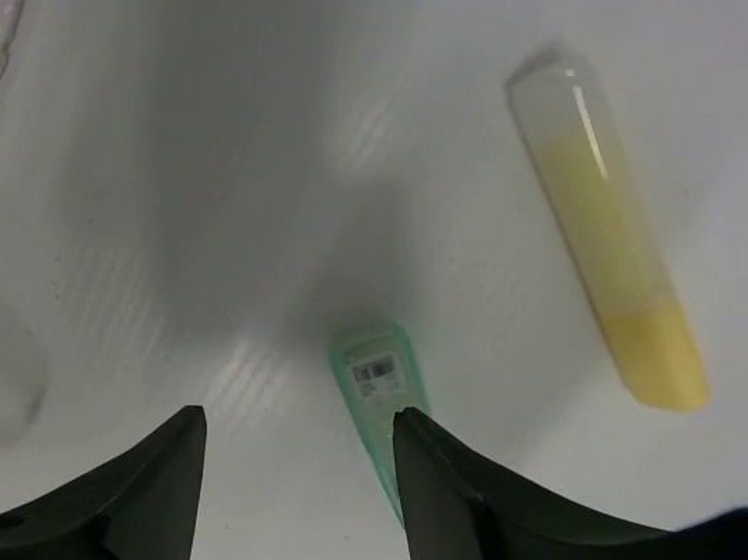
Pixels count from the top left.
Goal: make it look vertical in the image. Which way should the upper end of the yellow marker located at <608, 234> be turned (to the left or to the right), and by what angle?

Turn it 22 degrees to the right

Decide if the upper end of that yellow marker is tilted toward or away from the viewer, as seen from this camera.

Toward the viewer

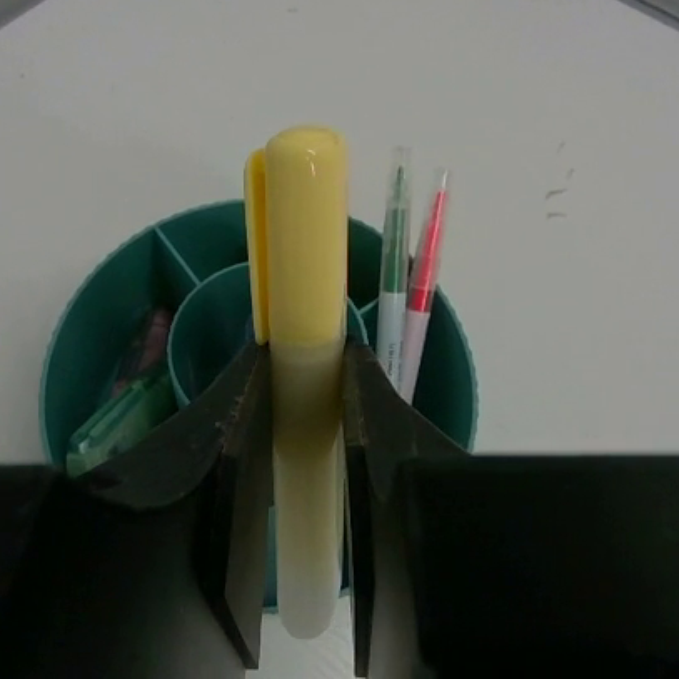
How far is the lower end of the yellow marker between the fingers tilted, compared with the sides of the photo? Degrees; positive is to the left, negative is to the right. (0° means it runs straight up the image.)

-3

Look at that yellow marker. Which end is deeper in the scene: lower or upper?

The lower end

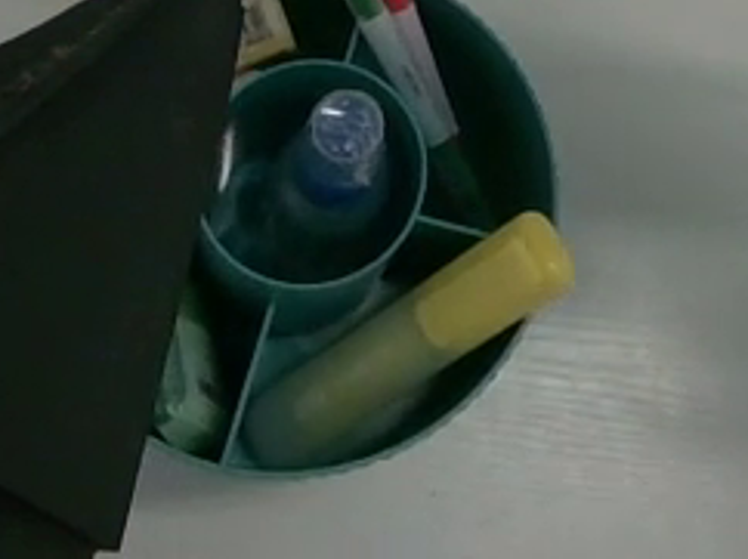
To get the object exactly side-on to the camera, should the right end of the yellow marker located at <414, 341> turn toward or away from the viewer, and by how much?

Turn it 31 degrees away from the viewer

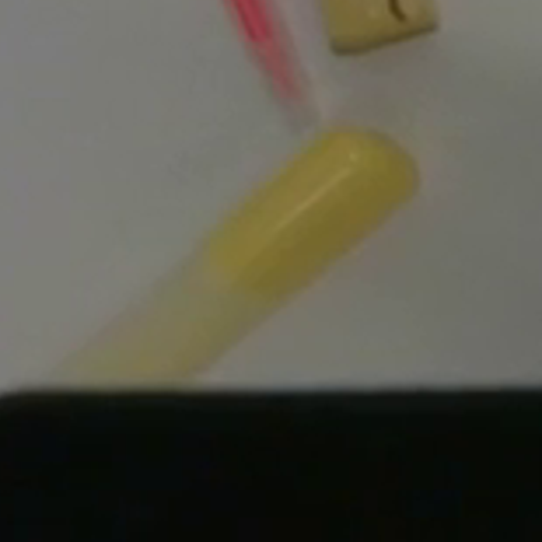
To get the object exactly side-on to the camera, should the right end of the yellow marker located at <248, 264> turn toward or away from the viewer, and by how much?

Turn it 28 degrees away from the viewer

